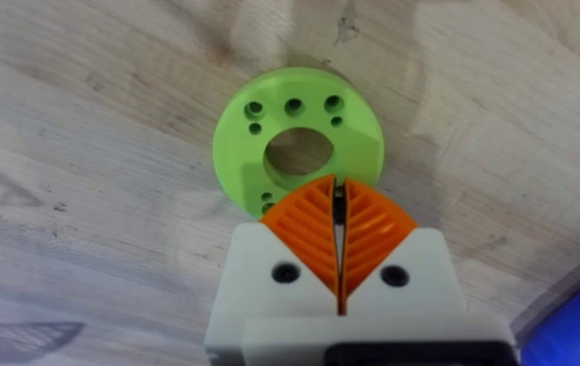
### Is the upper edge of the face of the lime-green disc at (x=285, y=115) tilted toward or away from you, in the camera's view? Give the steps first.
Normal (right, down, forward): (0.02, 0.51, -0.86)
Result: Toward me

